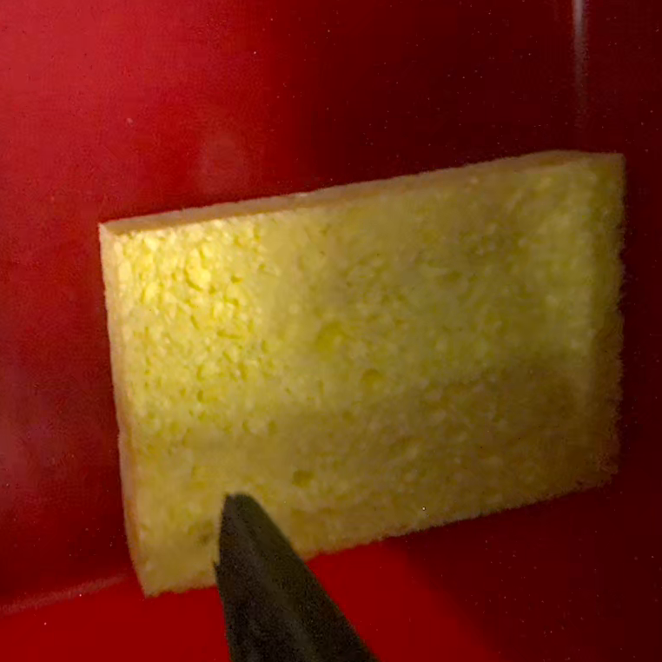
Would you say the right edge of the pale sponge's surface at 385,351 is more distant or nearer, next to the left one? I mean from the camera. more distant
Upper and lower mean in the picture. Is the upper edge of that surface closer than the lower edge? yep
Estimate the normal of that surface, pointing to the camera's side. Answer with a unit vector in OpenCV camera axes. x=0.52, y=0.30, z=-0.80
